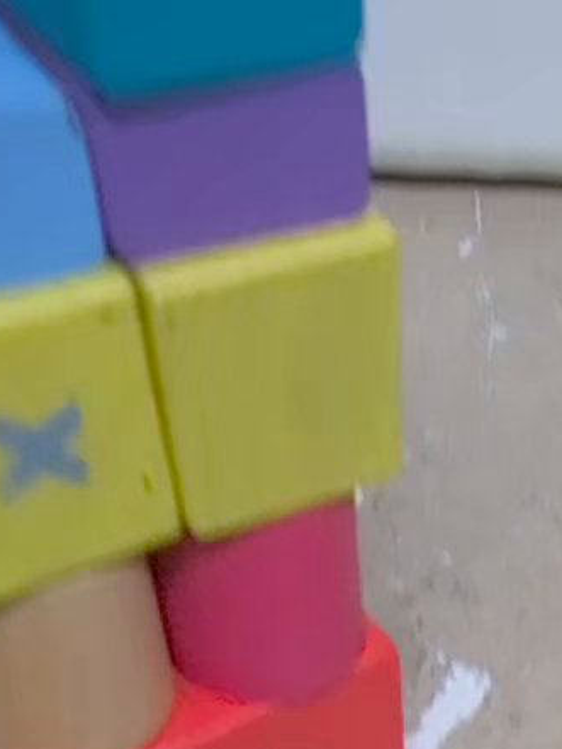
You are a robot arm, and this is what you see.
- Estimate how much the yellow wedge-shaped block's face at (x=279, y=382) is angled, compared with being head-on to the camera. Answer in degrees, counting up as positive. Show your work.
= Normal (right, down, forward): [0.44, 0.45, -0.78]
Result: -30
